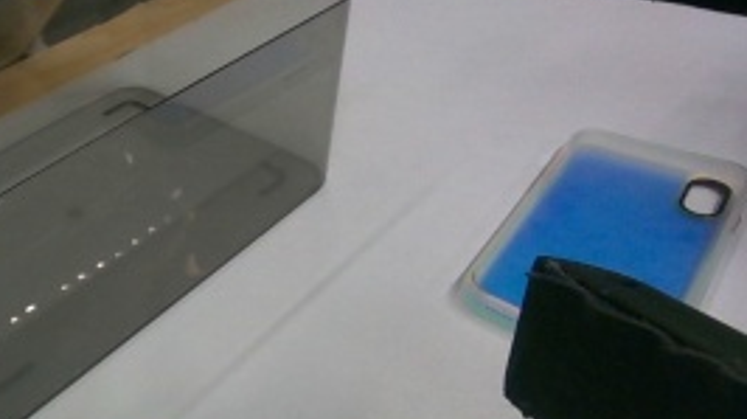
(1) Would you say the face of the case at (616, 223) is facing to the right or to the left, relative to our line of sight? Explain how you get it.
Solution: Normal (right, down, forward): x=0.13, y=-0.76, z=-0.64
Result: To the right
